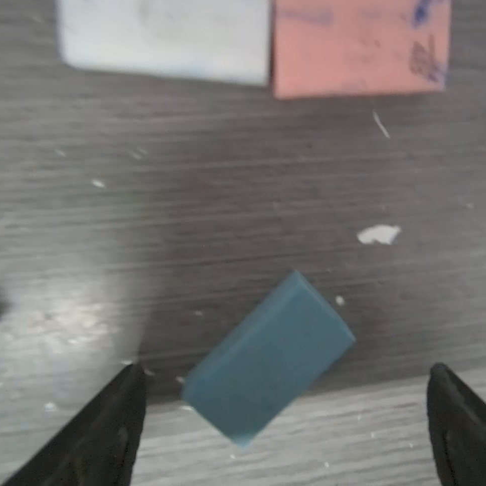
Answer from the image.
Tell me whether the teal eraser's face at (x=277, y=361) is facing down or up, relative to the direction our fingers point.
Up

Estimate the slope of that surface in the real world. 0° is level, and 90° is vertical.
1°

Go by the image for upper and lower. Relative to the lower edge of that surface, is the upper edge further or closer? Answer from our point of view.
Closer

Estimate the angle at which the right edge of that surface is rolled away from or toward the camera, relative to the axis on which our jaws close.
9° away

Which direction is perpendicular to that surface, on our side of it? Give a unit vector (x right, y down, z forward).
[0.00, 0.31, -0.95]

